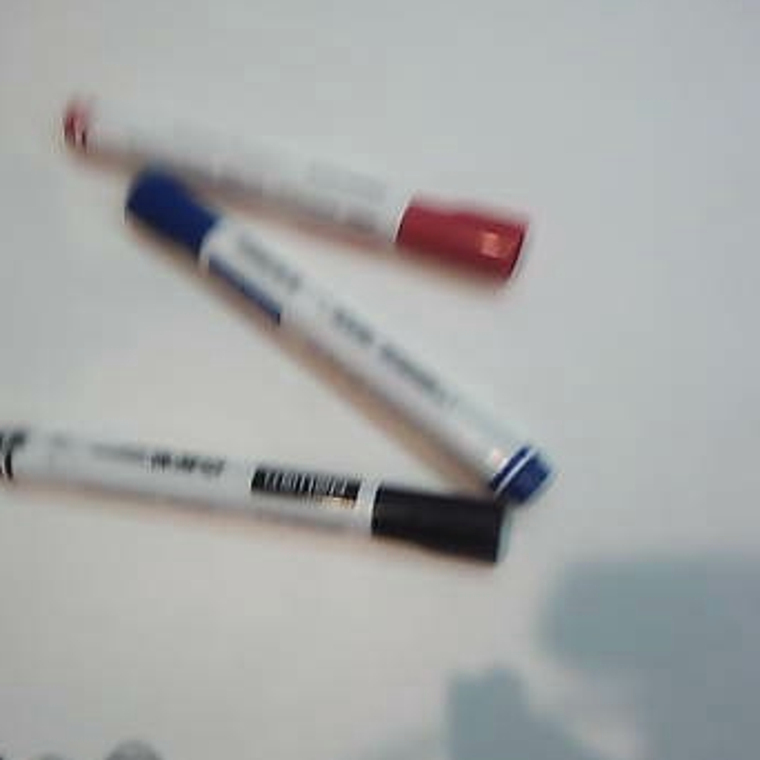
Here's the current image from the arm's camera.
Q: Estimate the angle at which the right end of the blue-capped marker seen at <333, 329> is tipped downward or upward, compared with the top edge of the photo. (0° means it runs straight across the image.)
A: down by 37°
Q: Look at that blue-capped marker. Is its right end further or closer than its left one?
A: closer
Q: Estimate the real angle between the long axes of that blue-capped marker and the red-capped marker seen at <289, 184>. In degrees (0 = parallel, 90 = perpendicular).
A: 16°
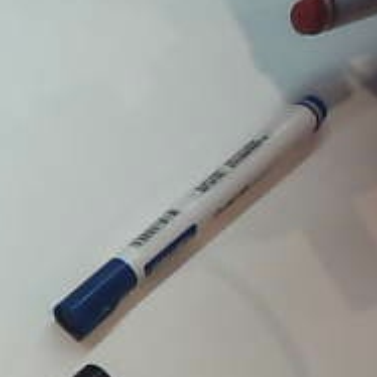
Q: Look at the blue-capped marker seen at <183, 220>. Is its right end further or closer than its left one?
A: further
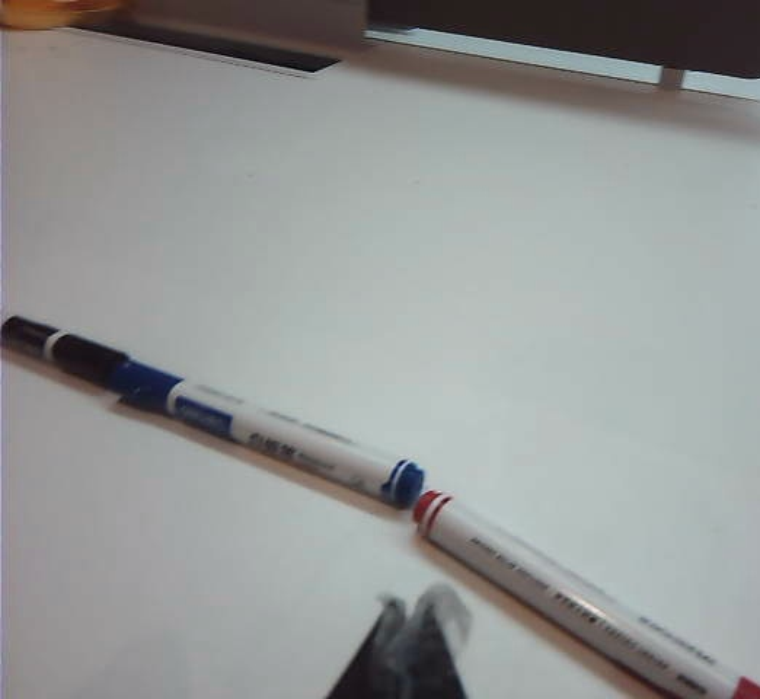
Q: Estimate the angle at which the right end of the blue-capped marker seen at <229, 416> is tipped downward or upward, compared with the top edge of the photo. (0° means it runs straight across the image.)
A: down by 21°
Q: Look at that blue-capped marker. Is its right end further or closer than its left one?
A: closer
